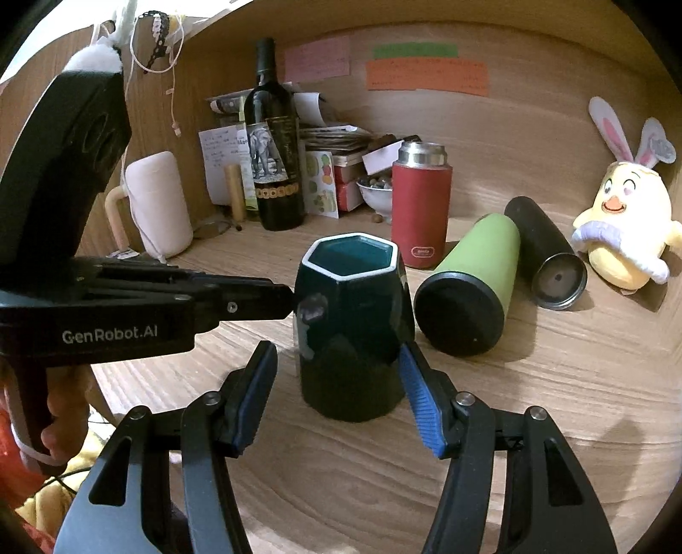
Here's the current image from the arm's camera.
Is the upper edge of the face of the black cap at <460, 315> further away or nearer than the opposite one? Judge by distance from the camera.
Nearer
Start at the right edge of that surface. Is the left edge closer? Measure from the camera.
No
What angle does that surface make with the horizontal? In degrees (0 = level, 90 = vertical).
88°
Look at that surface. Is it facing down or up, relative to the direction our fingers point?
Down
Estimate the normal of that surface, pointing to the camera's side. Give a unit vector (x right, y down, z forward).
x=-0.60, y=0.43, z=-0.67
